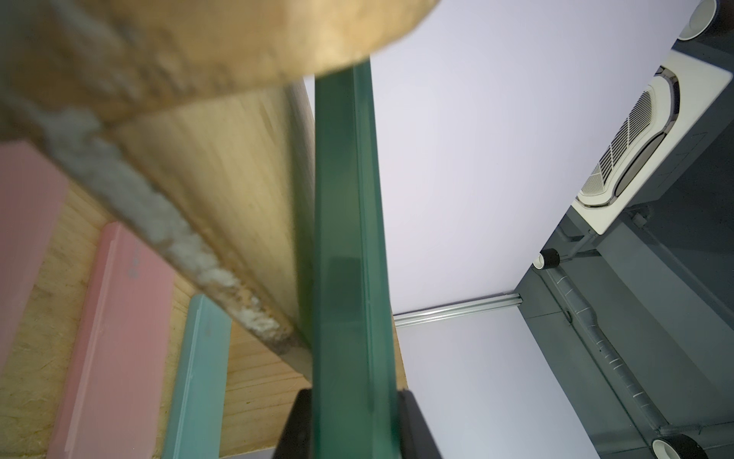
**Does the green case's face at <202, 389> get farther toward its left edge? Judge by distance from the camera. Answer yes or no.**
no

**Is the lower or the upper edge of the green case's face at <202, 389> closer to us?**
lower

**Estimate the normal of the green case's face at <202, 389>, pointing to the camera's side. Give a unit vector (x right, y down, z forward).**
x=0.97, y=-0.22, z=-0.01

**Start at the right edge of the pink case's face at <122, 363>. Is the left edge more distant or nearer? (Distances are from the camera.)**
nearer

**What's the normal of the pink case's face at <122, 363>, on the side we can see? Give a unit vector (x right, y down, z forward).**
x=0.98, y=-0.21, z=-0.01

